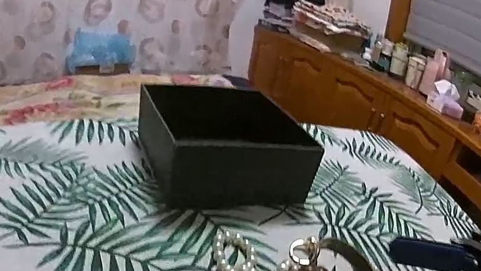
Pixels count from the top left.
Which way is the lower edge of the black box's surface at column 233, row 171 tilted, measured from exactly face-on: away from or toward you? Away from me
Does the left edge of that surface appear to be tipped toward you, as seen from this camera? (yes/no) Yes
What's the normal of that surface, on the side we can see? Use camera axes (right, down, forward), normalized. x=0.38, y=0.47, z=-0.80
